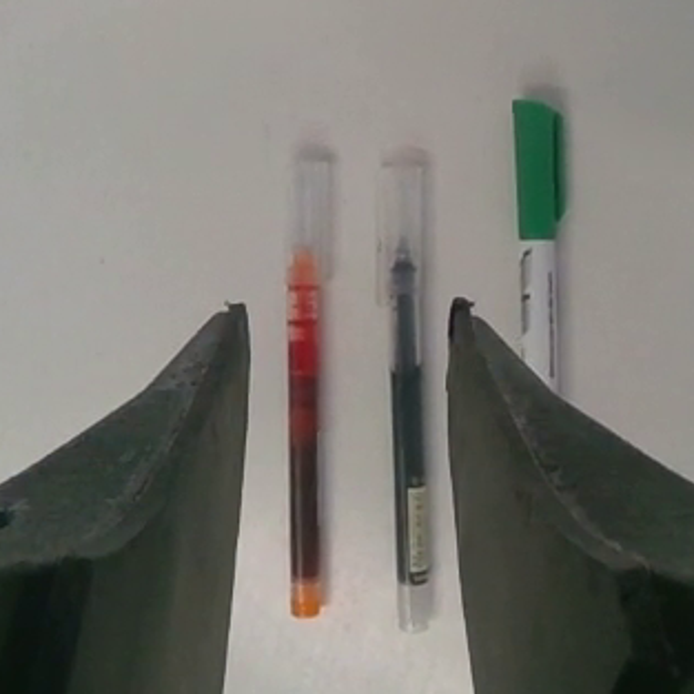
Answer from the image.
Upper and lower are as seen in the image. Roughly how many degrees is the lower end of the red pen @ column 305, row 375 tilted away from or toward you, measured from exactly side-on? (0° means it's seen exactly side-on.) 3 degrees away.
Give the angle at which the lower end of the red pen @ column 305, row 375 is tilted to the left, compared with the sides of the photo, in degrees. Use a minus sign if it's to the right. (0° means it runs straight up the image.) 1
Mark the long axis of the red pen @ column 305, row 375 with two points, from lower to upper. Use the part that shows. column 303, row 617 and column 308, row 149
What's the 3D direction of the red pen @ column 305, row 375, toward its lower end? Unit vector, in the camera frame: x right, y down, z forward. x=-0.01, y=1.00, z=0.03
